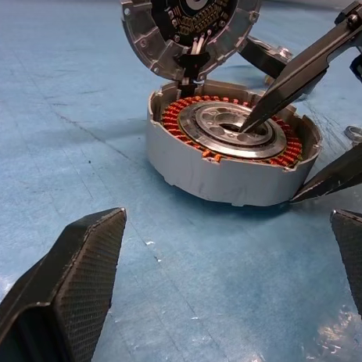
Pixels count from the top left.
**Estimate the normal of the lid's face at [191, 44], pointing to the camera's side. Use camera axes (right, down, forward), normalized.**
[0.45, 0.54, -0.71]

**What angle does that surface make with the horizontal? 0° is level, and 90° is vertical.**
84°

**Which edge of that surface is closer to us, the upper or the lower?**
Upper

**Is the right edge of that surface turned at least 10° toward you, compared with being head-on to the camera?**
No

